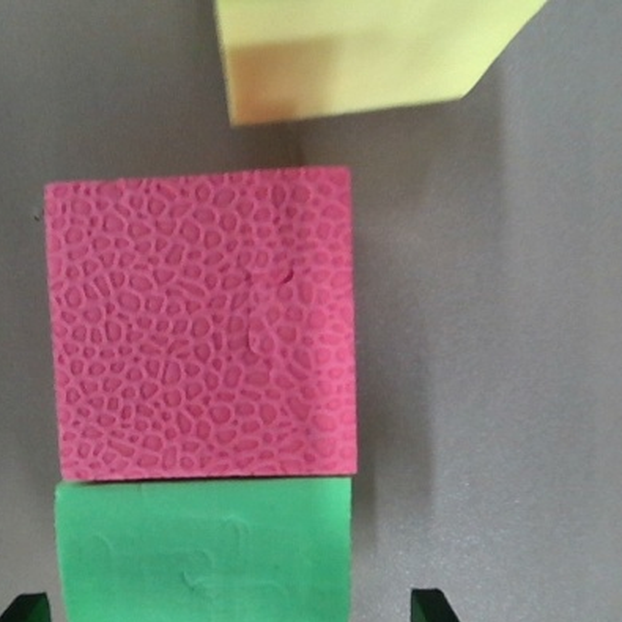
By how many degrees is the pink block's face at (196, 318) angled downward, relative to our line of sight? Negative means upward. -1
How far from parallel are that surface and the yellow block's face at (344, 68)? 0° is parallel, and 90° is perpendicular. 87 degrees
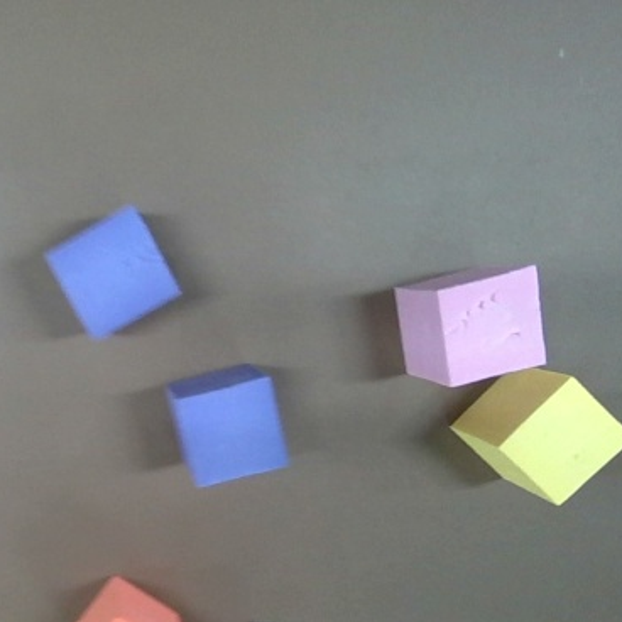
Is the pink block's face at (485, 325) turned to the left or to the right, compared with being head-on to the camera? to the right
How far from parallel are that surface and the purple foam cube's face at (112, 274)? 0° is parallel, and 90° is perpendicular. 1 degree
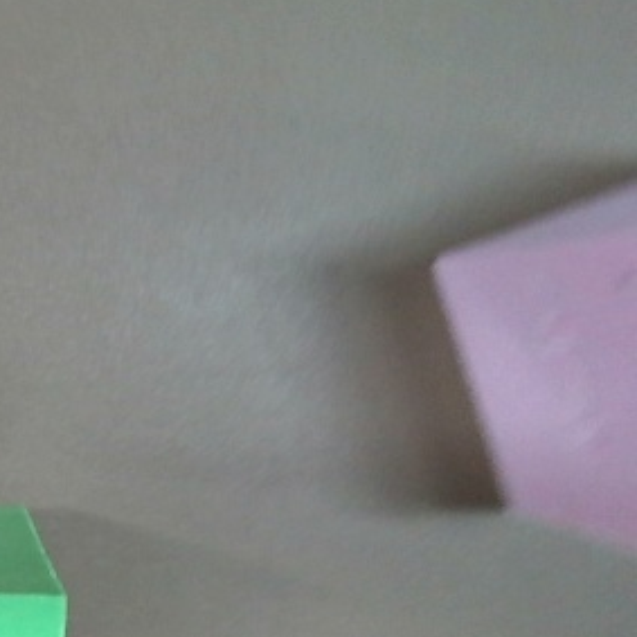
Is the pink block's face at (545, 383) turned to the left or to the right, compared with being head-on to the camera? to the left
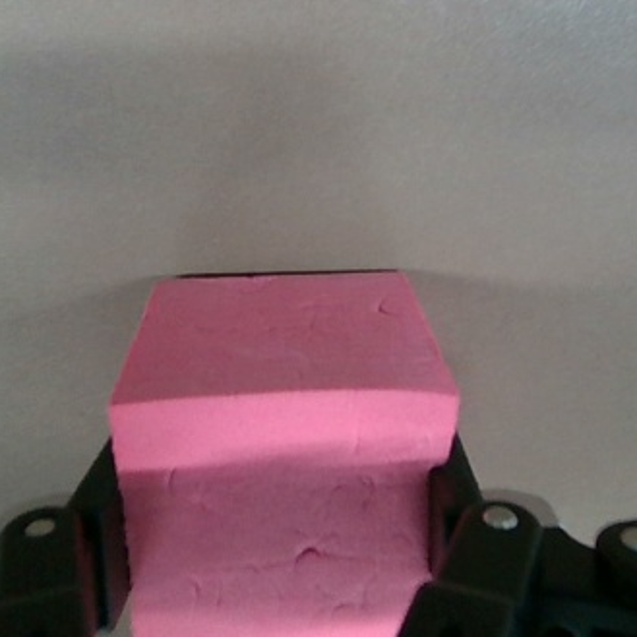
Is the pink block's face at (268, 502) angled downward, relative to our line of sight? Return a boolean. true
